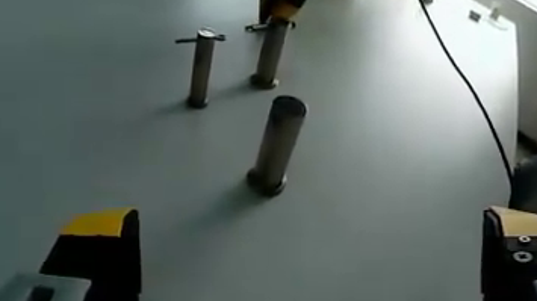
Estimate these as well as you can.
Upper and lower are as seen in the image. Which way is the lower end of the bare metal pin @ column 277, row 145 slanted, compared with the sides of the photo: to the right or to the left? Left
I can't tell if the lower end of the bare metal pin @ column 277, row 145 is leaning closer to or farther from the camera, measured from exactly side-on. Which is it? Farther
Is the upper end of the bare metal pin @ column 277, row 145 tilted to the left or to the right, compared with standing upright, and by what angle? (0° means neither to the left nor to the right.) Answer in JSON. {"direction": "none", "degrees": 0}
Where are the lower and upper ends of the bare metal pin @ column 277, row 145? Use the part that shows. column 261, row 194 and column 293, row 96
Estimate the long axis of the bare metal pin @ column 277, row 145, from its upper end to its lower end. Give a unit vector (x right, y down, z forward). (-0.22, 0.69, 0.69)
